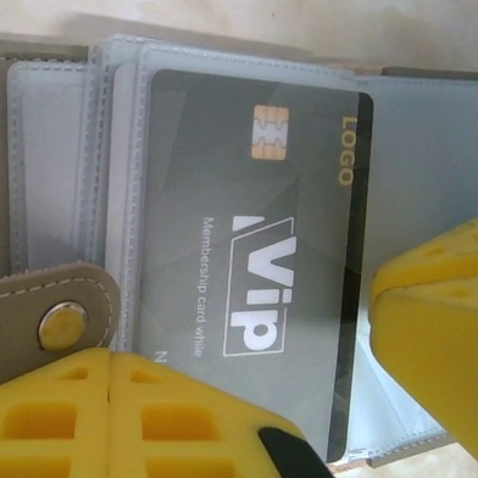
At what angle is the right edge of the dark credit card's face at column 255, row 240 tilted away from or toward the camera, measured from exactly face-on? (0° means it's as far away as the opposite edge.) 36° away
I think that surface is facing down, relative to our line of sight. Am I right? yes
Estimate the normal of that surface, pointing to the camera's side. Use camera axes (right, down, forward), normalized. x=0.55, y=0.14, z=-0.82
